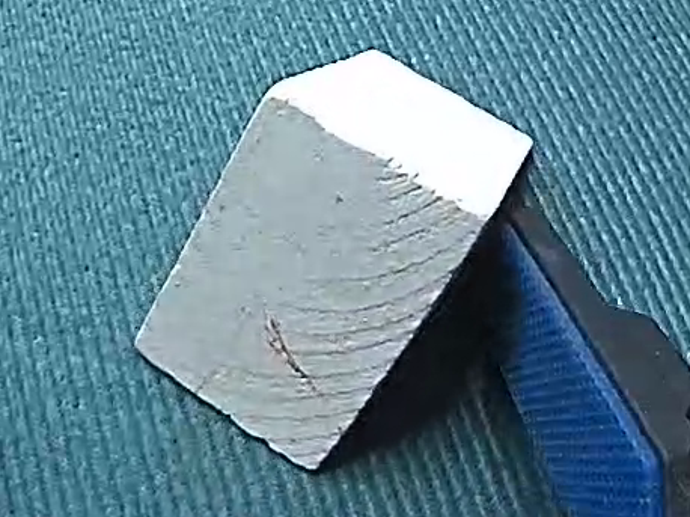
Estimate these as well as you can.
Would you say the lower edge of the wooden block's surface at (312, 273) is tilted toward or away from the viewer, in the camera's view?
Away from the viewer
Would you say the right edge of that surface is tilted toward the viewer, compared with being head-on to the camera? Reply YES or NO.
YES
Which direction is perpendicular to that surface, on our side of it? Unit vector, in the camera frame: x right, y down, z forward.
[-0.29, 0.29, -0.91]
